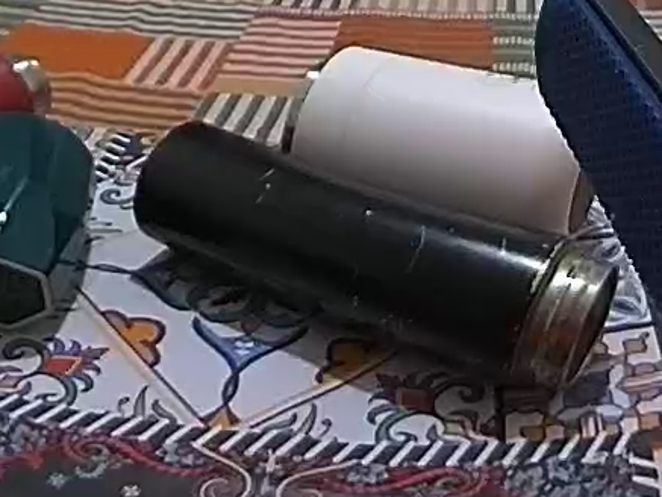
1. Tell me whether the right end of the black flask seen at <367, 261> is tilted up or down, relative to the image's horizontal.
down
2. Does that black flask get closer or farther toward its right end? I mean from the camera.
closer
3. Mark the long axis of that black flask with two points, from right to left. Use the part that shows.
<596, 340> and <142, 163>
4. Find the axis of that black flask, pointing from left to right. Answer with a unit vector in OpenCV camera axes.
(0.83, 0.37, -0.43)
